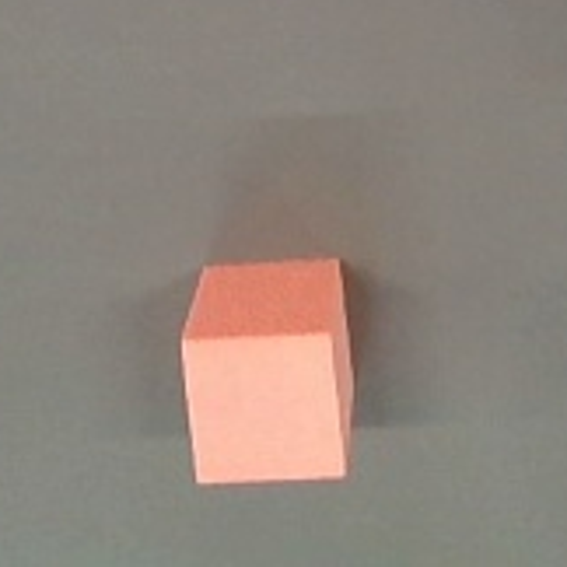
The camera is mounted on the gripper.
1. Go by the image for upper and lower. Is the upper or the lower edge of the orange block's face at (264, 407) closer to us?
upper
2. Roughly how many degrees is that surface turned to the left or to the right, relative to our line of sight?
left by 8°
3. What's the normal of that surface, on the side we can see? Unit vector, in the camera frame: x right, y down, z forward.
(-0.10, 0.47, -0.88)
